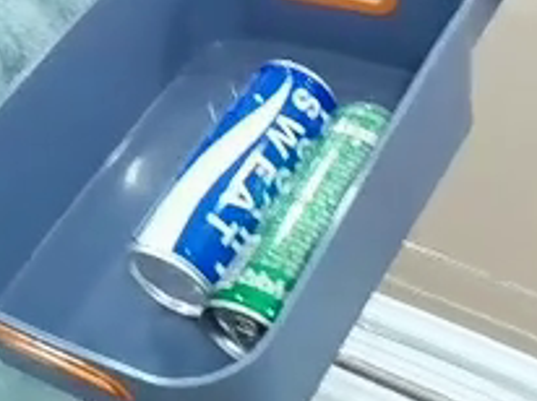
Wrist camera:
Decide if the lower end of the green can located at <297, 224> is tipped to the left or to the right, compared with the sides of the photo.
to the left
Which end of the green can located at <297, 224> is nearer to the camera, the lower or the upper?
the lower end
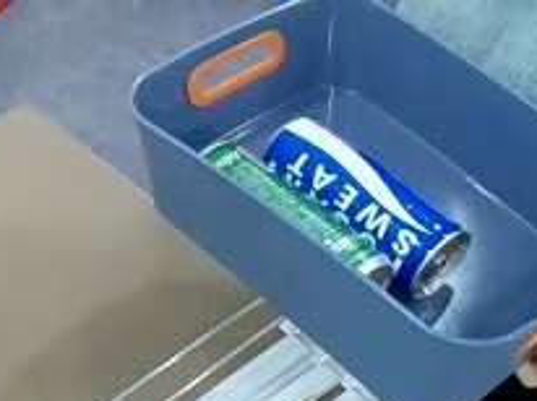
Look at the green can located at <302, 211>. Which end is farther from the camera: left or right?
the left end
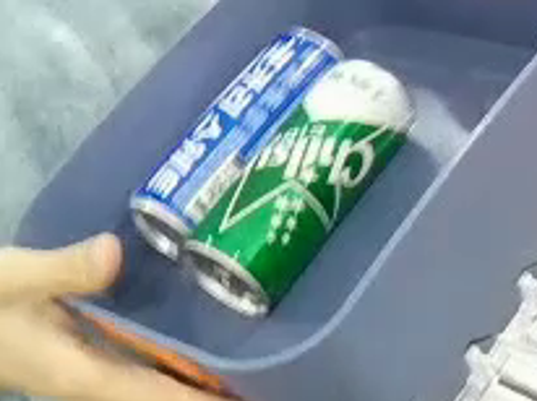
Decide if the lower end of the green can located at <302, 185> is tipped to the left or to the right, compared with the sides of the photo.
to the left
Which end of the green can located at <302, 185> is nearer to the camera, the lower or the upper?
the lower end
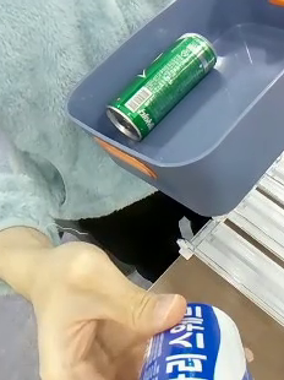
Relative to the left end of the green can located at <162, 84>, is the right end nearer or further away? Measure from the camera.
further away
